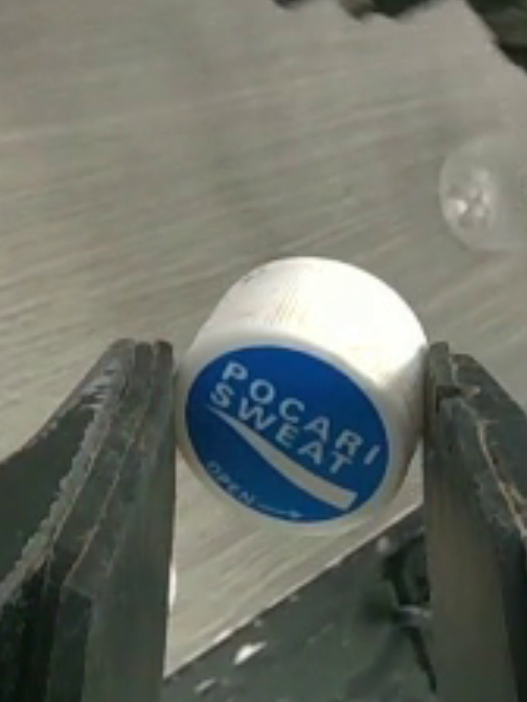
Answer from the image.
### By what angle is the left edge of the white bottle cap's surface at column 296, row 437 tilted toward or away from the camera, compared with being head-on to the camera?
away by 19°

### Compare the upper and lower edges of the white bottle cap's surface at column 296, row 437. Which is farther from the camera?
lower

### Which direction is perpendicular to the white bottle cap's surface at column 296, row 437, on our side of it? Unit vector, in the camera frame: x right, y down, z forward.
x=-0.32, y=0.38, z=-0.87

